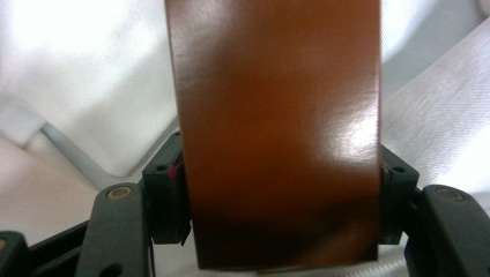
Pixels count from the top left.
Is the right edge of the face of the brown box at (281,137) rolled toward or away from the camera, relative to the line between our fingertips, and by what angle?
3° toward
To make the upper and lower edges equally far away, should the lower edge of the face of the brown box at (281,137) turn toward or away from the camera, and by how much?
turn it 10° toward the camera
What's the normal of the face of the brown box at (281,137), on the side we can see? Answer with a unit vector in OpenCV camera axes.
[-0.06, 0.17, -0.98]
